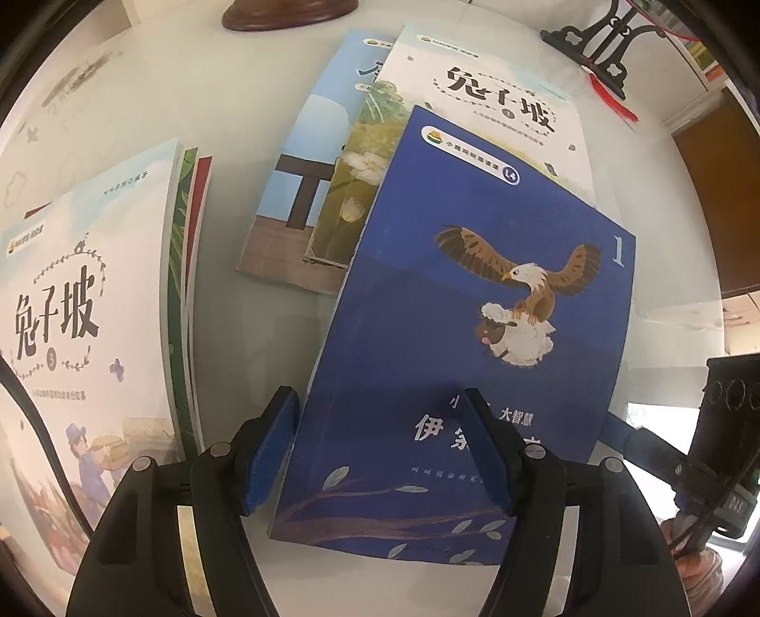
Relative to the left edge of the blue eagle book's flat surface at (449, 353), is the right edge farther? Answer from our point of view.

Yes.

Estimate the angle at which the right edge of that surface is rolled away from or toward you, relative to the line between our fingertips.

7° away.

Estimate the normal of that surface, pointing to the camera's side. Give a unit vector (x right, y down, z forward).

(0.14, -0.07, -0.99)

